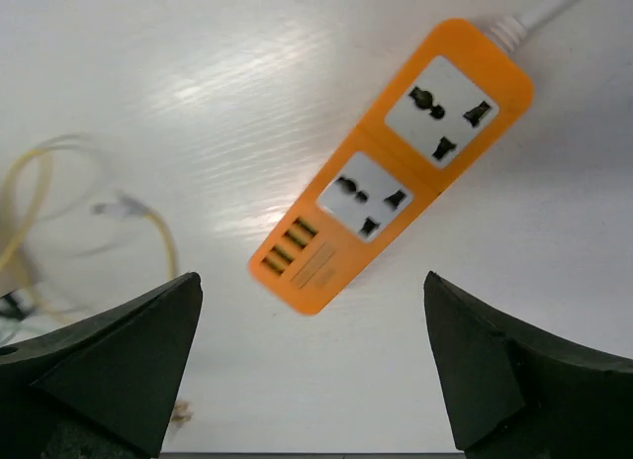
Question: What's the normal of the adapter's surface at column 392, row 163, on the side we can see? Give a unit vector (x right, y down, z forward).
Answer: (-0.25, 0.41, -0.88)

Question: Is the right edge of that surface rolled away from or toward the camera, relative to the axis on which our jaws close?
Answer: toward the camera

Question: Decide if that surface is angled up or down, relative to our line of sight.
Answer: down

